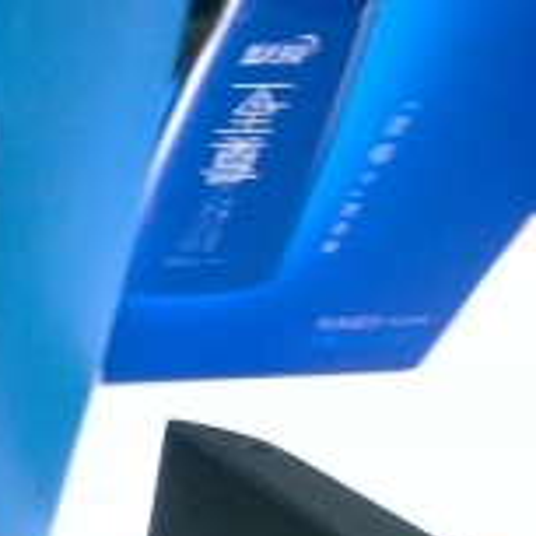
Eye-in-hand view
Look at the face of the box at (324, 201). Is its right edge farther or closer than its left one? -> farther
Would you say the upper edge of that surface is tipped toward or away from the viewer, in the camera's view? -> toward
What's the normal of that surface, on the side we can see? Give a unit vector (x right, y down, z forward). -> x=0.47, y=0.55, z=-0.69
